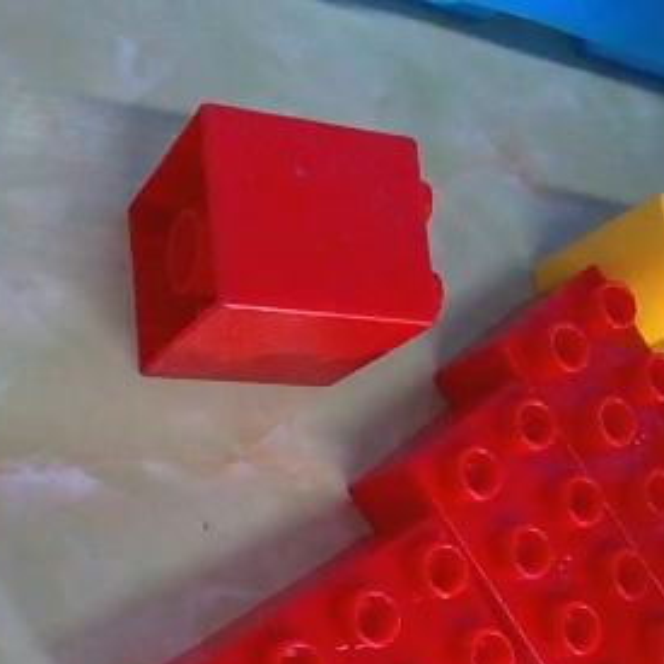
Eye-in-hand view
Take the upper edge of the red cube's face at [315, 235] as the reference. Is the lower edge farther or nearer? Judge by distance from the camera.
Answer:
Nearer.
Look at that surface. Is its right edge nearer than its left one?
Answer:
No.
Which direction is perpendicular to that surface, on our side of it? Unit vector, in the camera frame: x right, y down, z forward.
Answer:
[0.52, -0.34, -0.78]
